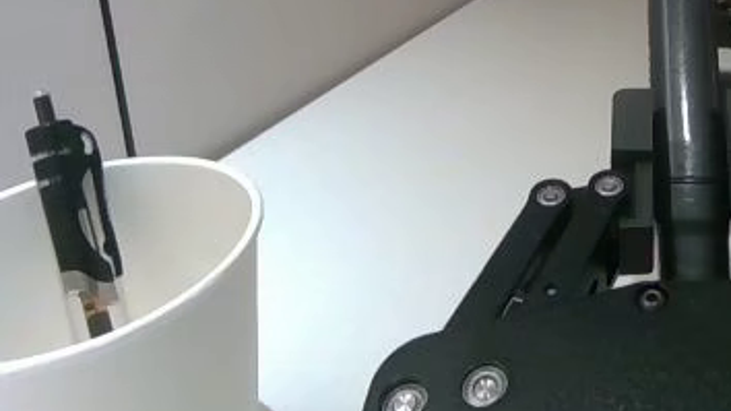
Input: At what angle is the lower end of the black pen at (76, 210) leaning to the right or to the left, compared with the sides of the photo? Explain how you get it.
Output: Ends: lower (109, 331); upper (45, 92)
Result: 15° right
